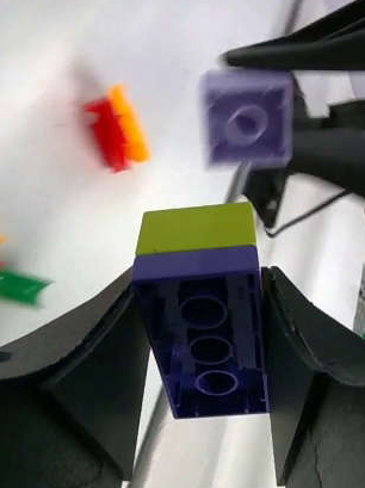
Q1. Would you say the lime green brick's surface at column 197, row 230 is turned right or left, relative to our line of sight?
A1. left

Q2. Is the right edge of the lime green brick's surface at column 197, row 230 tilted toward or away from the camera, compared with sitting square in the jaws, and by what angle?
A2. toward the camera by 8 degrees

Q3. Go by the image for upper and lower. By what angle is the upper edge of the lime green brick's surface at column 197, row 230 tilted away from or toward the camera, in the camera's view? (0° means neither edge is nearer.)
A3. away from the camera by 50 degrees

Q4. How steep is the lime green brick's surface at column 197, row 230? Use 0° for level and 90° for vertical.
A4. 79 degrees

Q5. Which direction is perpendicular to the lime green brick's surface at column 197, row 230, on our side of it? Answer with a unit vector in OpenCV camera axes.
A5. (-0.19, -0.74, -0.65)

